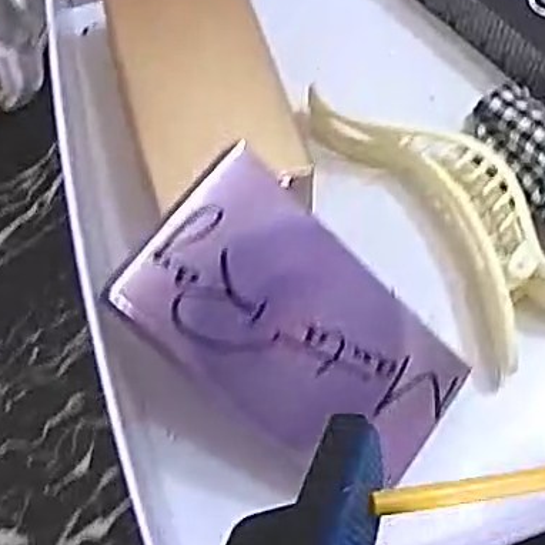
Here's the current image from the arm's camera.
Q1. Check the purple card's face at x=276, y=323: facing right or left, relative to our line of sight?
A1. right

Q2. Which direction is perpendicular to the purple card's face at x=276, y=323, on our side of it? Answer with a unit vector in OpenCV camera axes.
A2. x=0.33, y=-0.06, z=-0.94

